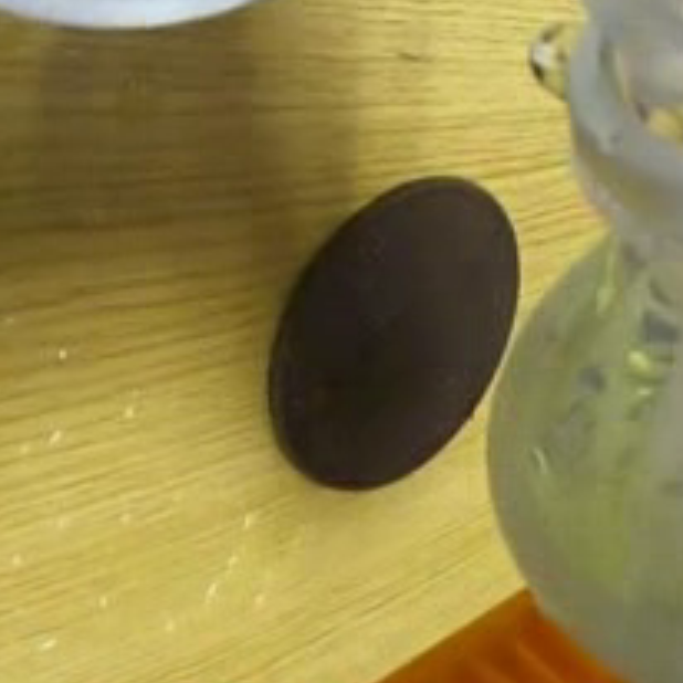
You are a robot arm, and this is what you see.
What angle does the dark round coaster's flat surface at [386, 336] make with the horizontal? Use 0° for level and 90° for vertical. 3 degrees.
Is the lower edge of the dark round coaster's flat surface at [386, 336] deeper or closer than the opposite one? Deeper.
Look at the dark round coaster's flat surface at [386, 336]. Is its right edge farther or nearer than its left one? Farther.
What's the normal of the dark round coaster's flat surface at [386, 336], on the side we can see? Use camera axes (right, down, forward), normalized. (0.68, 0.36, -0.63)
